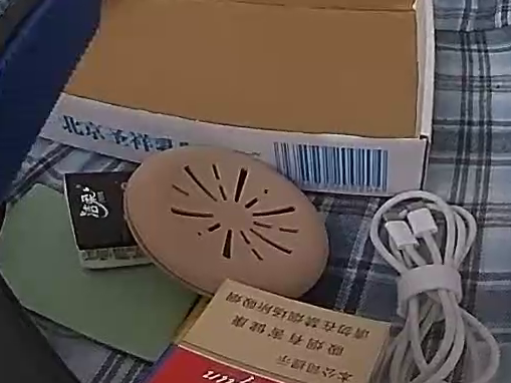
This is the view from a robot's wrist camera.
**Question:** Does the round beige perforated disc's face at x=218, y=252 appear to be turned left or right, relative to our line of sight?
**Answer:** Right.

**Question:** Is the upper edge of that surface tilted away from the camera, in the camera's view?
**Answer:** Yes.

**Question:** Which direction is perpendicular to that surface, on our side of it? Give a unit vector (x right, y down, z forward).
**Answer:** [0.34, -0.65, -0.68]

